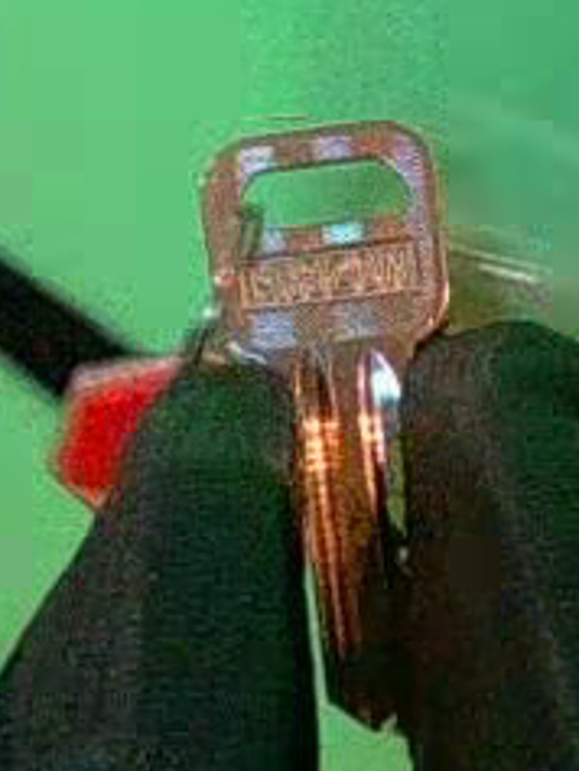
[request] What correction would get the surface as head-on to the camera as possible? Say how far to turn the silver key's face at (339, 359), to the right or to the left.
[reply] turn it left by 4 degrees
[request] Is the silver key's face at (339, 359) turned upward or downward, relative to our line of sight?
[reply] up
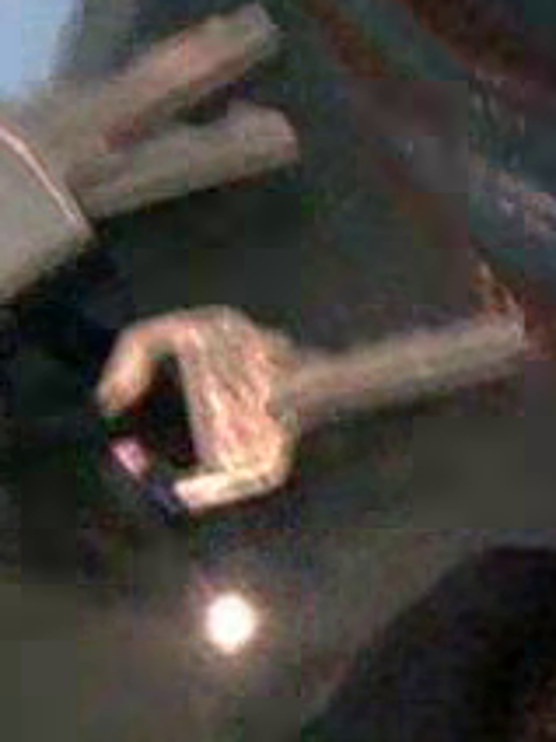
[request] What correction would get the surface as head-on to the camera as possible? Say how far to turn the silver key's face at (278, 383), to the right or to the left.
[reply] turn it right by 6 degrees
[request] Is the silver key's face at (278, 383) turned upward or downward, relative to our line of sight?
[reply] up
